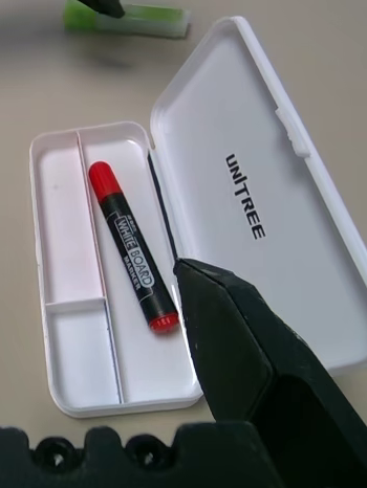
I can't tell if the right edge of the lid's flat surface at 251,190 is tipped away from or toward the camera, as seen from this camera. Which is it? Toward
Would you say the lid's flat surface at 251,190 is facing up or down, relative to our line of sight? Up
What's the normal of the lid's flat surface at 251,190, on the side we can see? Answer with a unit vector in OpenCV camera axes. x=-0.79, y=-0.10, z=-0.61
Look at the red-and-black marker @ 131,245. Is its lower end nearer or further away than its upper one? Nearer
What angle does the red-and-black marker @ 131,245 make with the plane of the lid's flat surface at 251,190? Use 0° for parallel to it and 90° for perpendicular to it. 10 degrees
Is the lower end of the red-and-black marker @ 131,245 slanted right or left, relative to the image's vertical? Right
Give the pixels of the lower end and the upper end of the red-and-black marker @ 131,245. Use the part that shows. 169,330 and 95,163
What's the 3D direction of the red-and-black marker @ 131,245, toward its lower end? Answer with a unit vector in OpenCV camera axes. x=0.41, y=0.83, z=-0.39
